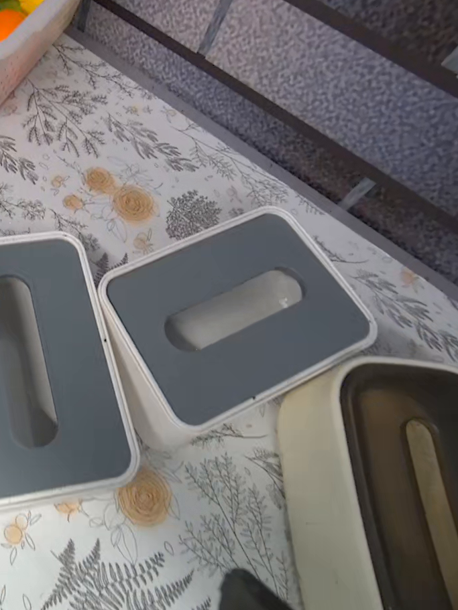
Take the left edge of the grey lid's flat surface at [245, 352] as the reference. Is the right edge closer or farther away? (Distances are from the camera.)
farther away

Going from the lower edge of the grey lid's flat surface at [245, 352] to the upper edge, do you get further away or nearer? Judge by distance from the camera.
further away

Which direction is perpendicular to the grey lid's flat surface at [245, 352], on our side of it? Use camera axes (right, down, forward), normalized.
(0.45, -0.48, -0.75)

